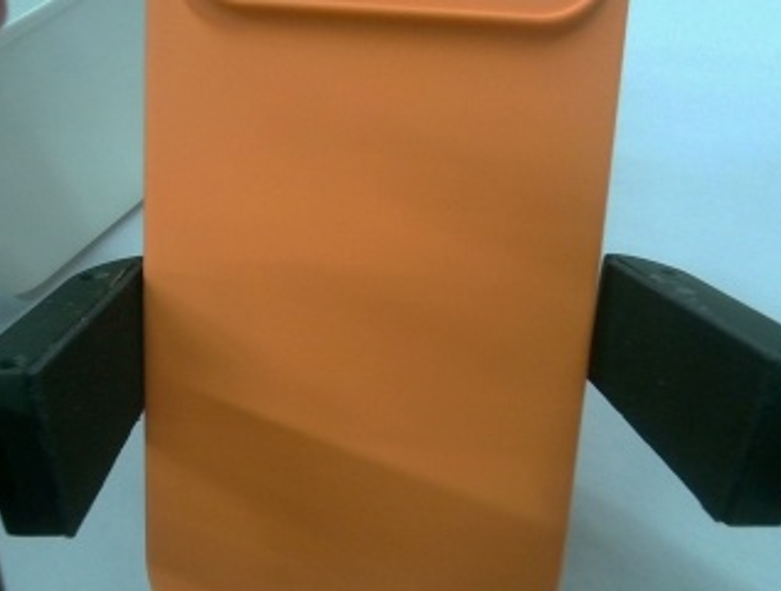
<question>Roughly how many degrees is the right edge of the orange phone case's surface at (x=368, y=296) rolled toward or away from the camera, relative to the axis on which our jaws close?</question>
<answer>6 degrees toward the camera</answer>
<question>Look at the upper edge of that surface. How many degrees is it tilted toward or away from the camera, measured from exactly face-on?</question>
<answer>5 degrees toward the camera</answer>
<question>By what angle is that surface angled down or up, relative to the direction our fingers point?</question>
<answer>13 degrees up</answer>
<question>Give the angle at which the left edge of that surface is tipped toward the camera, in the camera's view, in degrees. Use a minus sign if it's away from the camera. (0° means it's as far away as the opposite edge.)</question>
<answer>-2</answer>
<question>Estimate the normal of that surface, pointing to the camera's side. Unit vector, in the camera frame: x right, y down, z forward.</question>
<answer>[0.00, 0.09, -1.00]</answer>
